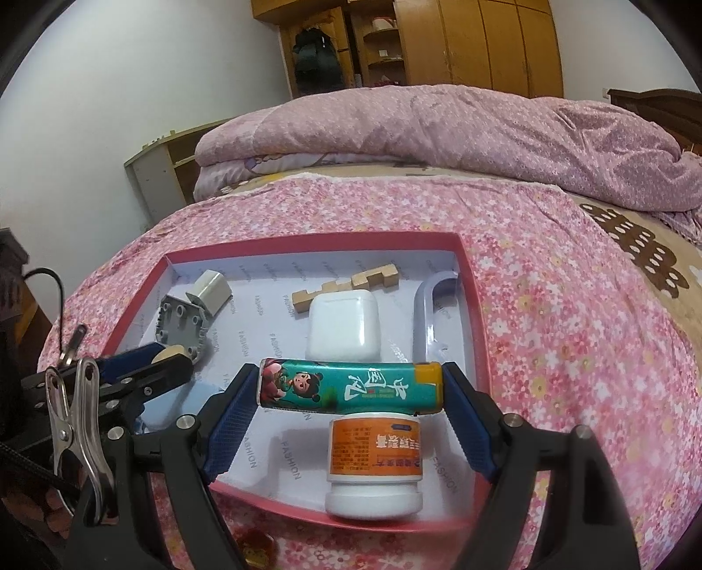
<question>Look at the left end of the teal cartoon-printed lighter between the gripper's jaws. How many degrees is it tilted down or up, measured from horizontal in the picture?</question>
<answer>up by 2°</answer>
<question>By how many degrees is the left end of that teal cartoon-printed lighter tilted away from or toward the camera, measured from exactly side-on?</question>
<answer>away by 3°</answer>
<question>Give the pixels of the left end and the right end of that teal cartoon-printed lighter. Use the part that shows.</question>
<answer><258, 381> and <444, 388></answer>
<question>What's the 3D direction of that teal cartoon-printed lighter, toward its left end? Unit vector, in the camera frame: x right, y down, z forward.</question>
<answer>(-1.00, -0.02, 0.06)</answer>
